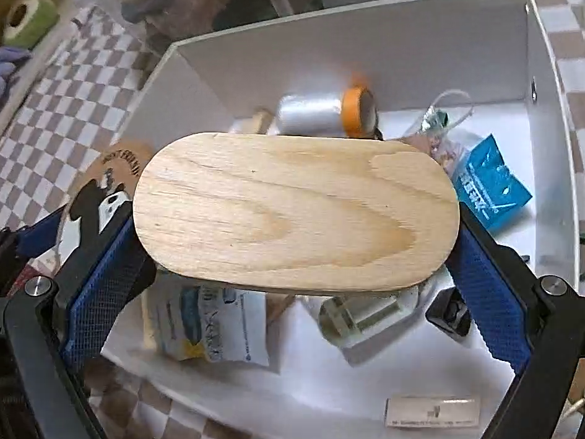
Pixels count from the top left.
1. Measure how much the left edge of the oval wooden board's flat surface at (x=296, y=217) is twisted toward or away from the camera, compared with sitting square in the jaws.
2° away from the camera
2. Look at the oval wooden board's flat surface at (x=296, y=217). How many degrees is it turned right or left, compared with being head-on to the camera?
1° left
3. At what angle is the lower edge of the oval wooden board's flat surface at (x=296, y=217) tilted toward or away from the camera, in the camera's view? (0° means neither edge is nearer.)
17° toward the camera
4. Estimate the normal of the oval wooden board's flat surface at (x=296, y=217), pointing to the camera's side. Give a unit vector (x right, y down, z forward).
(-0.03, -0.28, -0.96)
